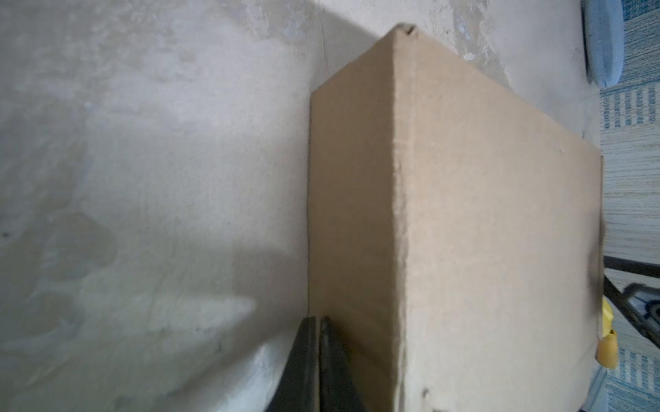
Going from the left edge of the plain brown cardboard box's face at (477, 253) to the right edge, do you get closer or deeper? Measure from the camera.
Deeper.
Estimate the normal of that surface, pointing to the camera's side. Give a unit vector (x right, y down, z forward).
(0.56, 0.02, -0.83)
